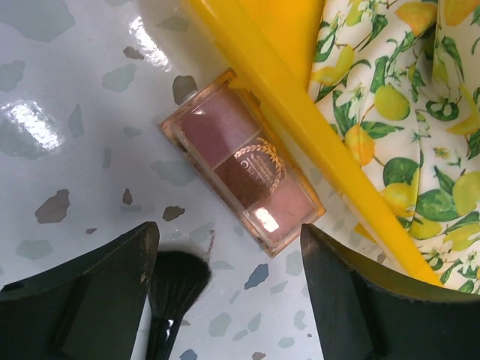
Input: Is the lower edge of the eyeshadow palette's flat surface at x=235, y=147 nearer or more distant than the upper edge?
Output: More distant
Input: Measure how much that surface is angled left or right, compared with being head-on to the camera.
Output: Right by 17 deg
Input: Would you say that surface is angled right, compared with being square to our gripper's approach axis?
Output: Yes
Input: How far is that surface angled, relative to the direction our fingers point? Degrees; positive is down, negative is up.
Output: -31
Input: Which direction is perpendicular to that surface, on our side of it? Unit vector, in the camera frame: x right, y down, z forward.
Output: [0.30, 0.27, -0.91]
